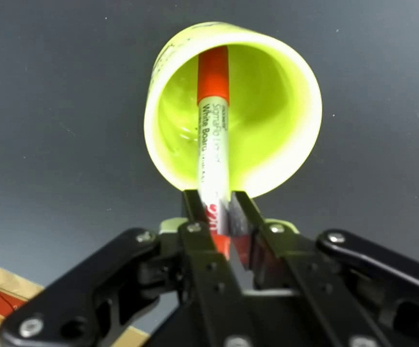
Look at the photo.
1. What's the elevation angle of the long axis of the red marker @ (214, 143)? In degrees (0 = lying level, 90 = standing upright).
52 degrees.
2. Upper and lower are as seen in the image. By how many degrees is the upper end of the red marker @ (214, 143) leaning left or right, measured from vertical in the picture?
1 degree left.
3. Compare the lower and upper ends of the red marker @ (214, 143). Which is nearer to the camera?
Lower.
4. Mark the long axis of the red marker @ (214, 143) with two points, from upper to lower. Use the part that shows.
(213, 47) and (215, 235)
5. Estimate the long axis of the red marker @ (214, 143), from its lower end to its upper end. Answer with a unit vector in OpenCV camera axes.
x=-0.01, y=-0.91, z=0.41
